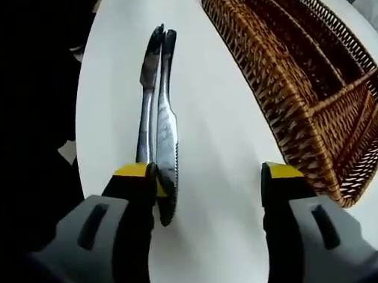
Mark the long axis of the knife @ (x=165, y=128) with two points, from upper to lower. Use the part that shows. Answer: (x=168, y=29) and (x=174, y=225)
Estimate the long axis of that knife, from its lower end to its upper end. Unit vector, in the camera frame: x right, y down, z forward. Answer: (-0.08, -0.98, 0.21)
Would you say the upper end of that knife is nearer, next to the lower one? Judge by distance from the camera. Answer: no
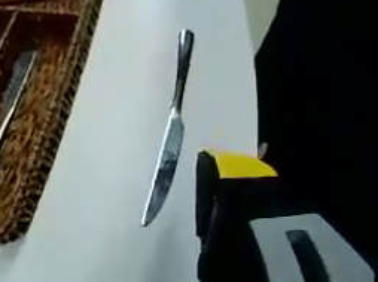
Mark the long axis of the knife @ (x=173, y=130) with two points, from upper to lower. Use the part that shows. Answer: (x=186, y=30) and (x=149, y=227)
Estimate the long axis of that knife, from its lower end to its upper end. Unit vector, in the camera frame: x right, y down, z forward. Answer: (0.12, -0.92, 0.38)
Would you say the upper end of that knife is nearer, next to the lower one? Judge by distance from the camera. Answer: no
